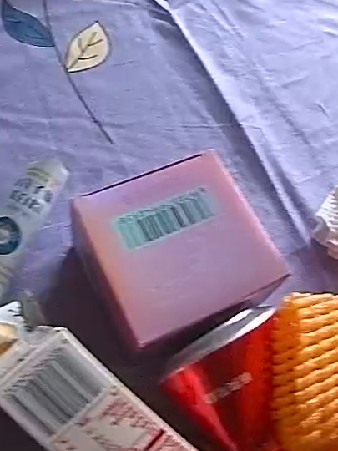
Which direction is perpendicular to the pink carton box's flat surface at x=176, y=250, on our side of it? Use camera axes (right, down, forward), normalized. (0.15, -0.41, -0.90)
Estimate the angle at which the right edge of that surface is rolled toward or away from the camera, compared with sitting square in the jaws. 7 deg away from the camera
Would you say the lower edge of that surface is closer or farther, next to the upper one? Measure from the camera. closer
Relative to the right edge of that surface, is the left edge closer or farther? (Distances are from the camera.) closer
